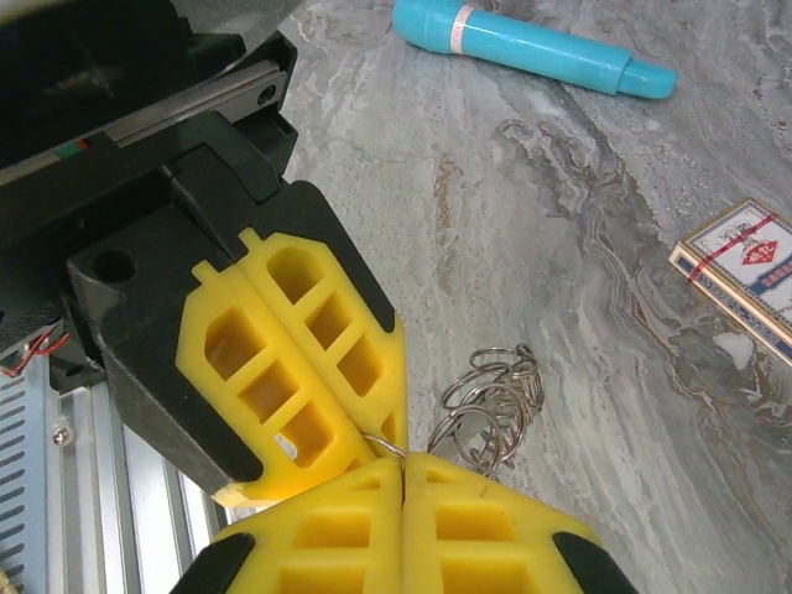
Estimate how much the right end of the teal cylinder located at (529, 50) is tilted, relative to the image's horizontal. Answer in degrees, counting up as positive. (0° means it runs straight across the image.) -13
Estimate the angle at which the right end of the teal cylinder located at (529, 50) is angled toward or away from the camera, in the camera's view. 16° toward the camera
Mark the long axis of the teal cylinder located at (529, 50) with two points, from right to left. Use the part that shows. (675, 85) and (391, 18)
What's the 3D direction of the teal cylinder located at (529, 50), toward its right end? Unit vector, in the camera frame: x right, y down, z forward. x=0.86, y=0.39, z=-0.33
